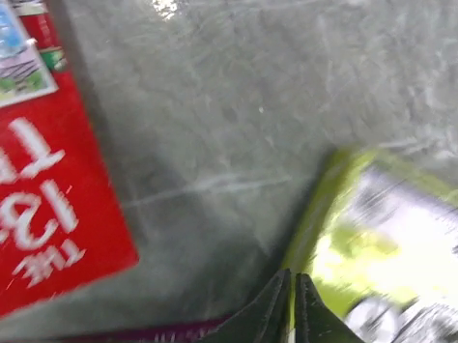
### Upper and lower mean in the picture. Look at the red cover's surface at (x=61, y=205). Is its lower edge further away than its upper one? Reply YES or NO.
YES

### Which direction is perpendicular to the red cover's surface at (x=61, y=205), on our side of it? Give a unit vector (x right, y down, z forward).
x=0.41, y=0.31, z=-0.86

